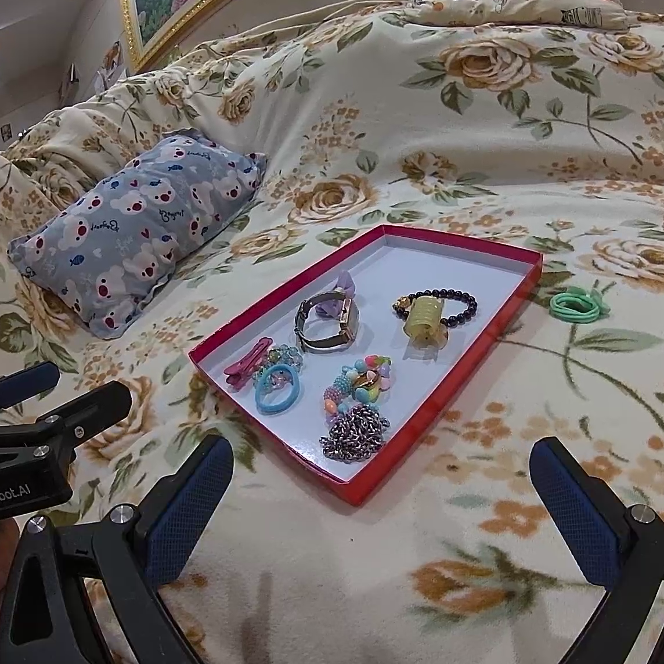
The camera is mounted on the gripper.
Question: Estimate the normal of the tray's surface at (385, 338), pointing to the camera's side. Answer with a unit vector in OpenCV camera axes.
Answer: x=-0.25, y=-0.78, z=-0.57

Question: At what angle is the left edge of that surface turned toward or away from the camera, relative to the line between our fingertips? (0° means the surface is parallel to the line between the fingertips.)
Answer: Away from the camera by 10 deg

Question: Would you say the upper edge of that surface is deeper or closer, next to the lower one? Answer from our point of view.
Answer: Deeper

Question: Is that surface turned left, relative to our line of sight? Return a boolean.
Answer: True

